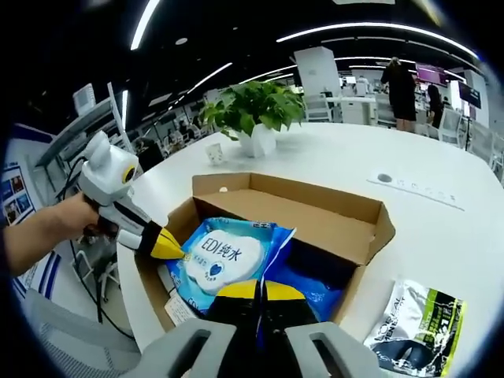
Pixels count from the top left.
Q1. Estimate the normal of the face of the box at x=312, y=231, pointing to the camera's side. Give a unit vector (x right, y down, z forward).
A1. x=0.09, y=-0.98, z=-0.17

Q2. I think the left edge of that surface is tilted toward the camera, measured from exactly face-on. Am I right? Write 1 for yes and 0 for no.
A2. 1

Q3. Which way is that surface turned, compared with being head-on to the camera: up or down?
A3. up

